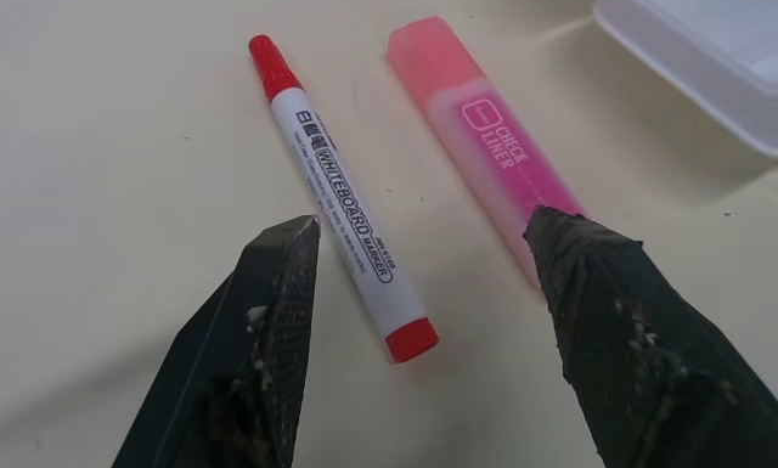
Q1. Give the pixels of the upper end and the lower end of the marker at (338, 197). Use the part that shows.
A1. (256, 36) and (418, 355)

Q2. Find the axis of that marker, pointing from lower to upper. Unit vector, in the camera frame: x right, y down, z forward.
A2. (-0.44, -0.81, 0.39)

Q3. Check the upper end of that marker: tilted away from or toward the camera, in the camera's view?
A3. away

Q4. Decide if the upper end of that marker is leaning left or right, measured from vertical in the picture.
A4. left

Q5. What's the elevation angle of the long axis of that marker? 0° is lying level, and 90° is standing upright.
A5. 2°

